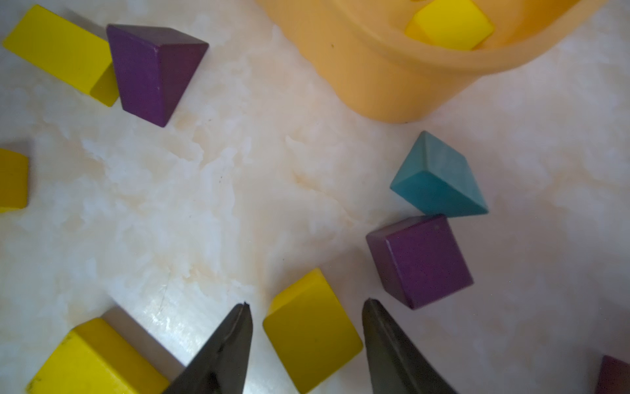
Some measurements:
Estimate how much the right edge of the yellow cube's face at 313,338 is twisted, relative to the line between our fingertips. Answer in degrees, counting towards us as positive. -1
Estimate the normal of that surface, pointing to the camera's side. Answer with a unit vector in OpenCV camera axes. [0.05, -0.15, -0.99]
